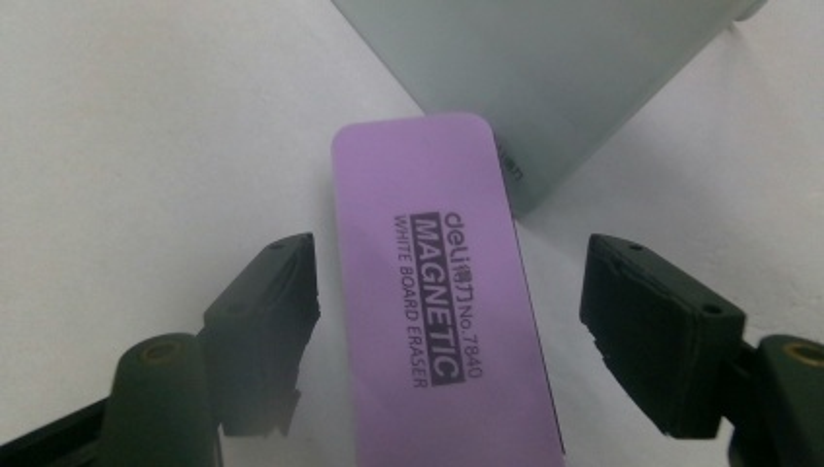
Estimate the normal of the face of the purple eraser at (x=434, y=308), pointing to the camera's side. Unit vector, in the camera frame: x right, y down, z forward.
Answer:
(0.01, -0.32, -0.95)
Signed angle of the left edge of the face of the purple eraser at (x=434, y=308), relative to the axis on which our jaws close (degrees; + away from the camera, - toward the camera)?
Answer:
0
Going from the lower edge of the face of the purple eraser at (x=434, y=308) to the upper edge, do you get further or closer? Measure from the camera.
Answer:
Further.
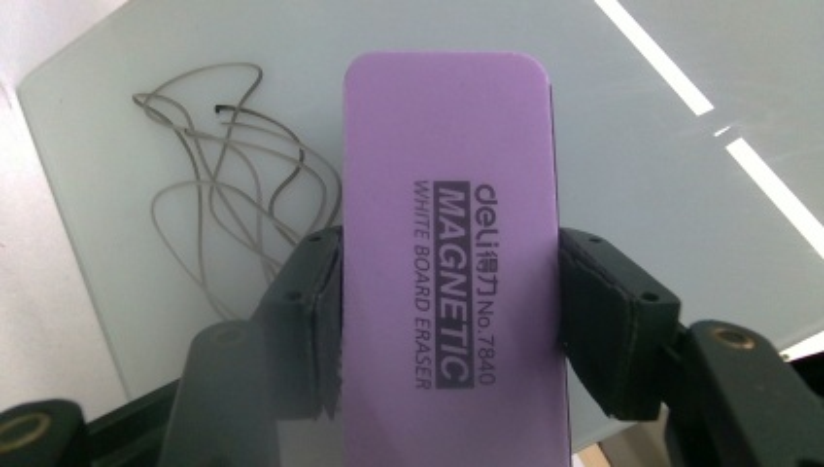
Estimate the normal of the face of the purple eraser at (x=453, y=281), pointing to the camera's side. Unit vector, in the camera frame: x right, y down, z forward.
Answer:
(0.01, -0.13, -0.99)
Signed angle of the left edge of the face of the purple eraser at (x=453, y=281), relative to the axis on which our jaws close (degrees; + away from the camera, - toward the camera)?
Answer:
0
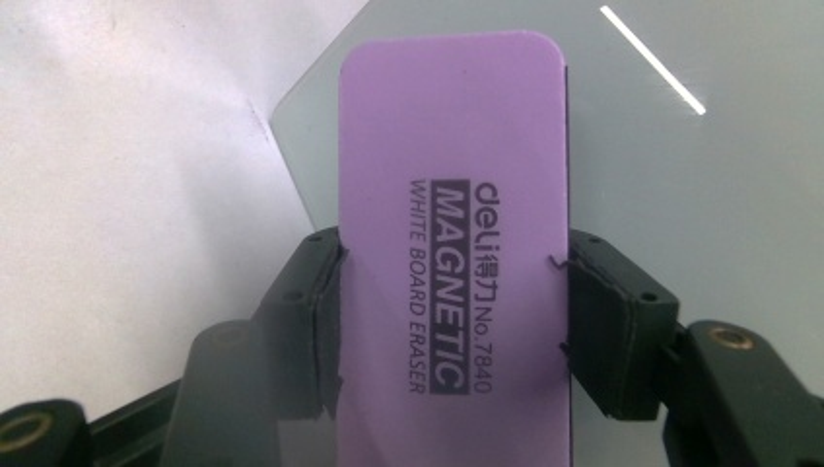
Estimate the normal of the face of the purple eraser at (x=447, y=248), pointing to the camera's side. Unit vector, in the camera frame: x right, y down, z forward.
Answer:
(-0.11, -0.07, -0.99)
